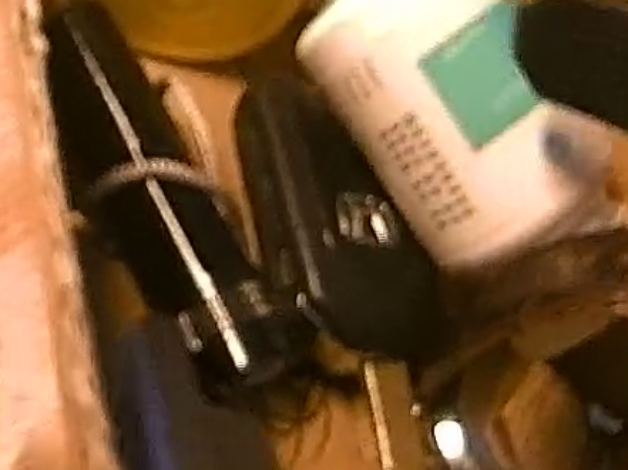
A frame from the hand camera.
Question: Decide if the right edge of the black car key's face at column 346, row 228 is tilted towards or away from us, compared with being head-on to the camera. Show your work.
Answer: Normal (right, down, forward): (0.30, -0.51, -0.80)
Result: away

